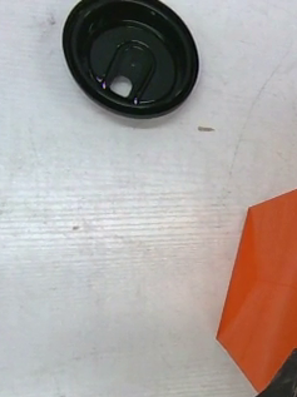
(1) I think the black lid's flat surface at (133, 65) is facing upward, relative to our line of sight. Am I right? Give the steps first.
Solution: Normal (right, down, forward): (0.01, -0.14, -0.99)
Result: Yes
